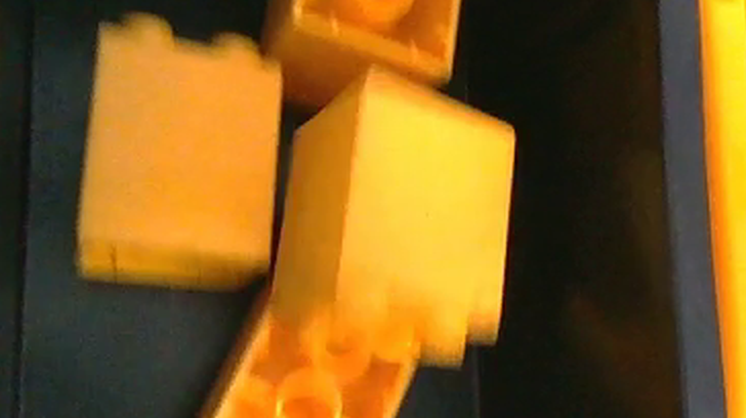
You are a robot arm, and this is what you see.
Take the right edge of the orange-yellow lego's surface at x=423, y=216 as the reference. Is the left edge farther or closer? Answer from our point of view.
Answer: closer
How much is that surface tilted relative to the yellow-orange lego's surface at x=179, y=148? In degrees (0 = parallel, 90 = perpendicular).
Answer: 1 degree
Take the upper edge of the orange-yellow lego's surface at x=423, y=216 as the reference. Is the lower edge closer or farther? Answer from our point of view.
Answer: closer
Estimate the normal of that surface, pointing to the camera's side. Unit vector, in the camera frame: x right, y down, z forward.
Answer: [0.35, -0.19, -0.92]
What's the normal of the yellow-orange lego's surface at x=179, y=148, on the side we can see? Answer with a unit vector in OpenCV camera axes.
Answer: [0.33, -0.19, -0.93]
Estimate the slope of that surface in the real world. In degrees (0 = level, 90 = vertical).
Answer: 2 degrees
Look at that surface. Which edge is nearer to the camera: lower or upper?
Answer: the lower edge
